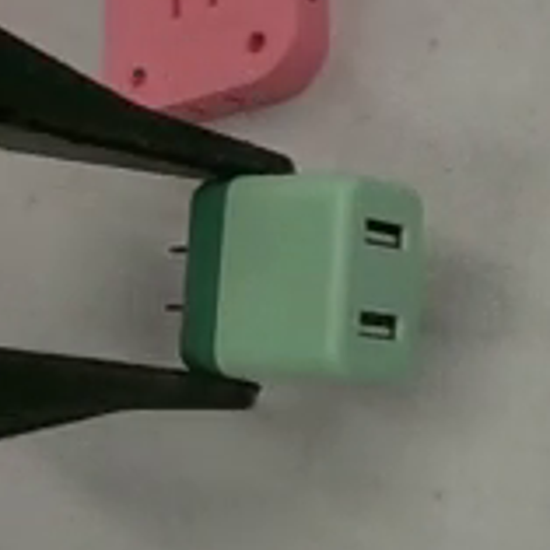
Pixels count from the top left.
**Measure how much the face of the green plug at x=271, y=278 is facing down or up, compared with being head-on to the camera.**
8° up

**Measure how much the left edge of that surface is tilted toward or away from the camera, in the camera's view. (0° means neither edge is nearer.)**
42° away

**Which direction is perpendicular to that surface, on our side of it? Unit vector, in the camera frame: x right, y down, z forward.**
(-0.66, -0.11, -0.74)

